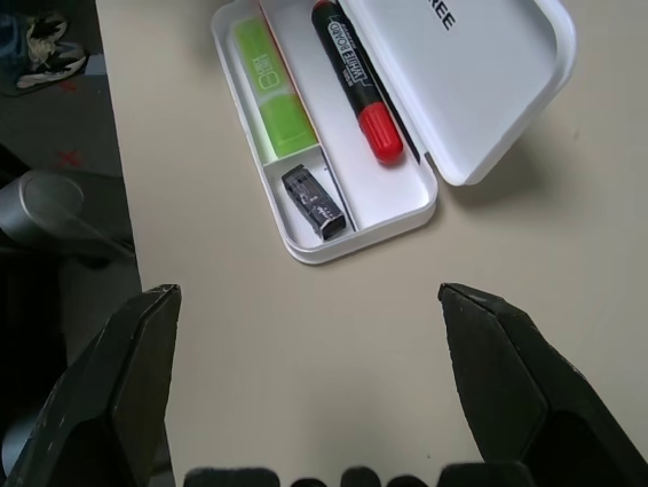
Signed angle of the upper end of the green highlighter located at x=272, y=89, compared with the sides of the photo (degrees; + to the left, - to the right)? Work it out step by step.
Ends: upper x=244, y=21; lower x=297, y=151
Result: 22
